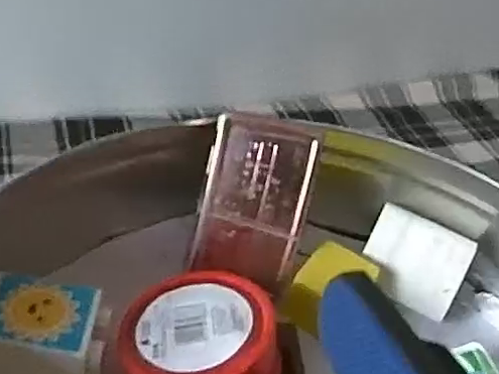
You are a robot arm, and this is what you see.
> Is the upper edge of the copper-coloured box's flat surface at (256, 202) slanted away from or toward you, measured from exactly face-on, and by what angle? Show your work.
Normal (right, down, forward): (-0.02, 0.11, -0.99)
Result: Toward by 7°.
